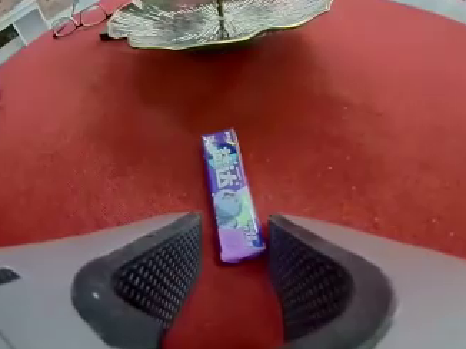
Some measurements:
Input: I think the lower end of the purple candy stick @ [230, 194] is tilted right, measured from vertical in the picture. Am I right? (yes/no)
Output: Yes
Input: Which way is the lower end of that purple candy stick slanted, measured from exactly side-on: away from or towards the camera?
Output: Towards
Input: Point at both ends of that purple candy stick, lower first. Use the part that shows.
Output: [244, 260] and [217, 131]
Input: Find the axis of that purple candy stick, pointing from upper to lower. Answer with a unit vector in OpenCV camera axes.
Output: x=0.20, y=0.88, z=-0.43
